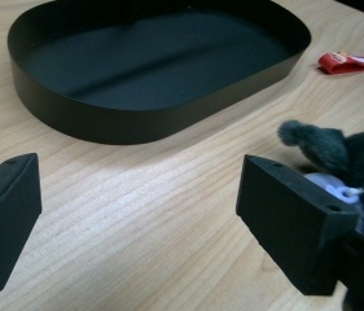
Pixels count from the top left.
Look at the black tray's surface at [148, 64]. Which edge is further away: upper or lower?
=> The upper edge
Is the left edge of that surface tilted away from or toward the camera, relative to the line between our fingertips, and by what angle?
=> 8° toward the camera
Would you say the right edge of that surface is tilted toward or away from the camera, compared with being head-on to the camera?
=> Away from the camera
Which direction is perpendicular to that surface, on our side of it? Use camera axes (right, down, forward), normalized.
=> x=0.32, y=-0.63, z=-0.71
